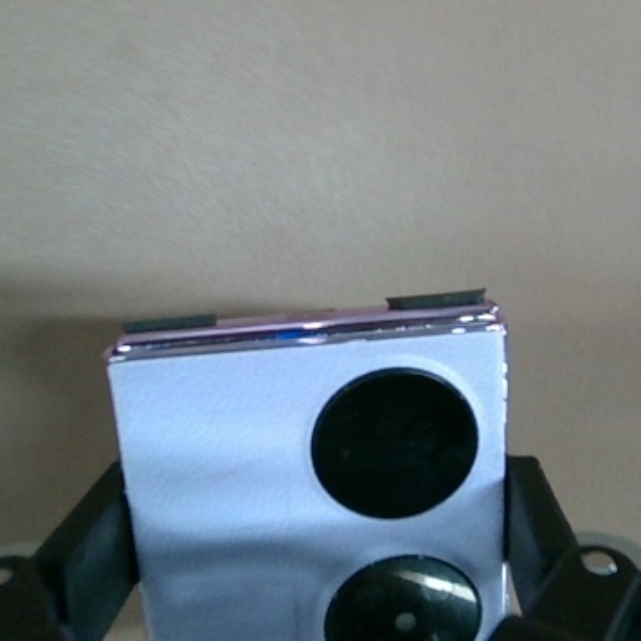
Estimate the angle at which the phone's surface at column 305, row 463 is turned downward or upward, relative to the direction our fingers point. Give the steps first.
Normal (right, down, forward): x=-0.03, y=0.32, z=-0.95
Fingers: x=0.07, y=-0.23, z=0.97
Result: downward by 5 degrees
